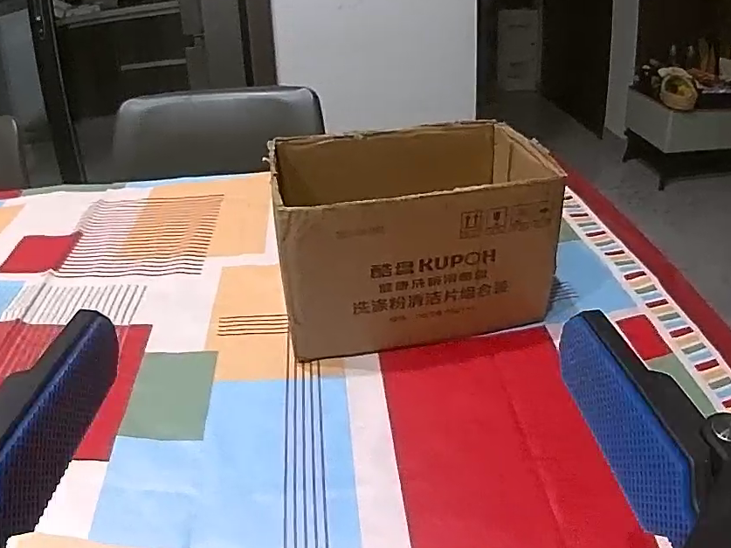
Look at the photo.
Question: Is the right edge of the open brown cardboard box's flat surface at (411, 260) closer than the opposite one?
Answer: no

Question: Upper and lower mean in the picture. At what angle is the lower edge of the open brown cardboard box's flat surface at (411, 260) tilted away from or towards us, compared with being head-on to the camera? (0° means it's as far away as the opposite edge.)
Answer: 35 degrees away from us

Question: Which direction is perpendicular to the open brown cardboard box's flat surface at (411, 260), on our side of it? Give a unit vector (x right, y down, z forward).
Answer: x=0.17, y=0.58, z=-0.80

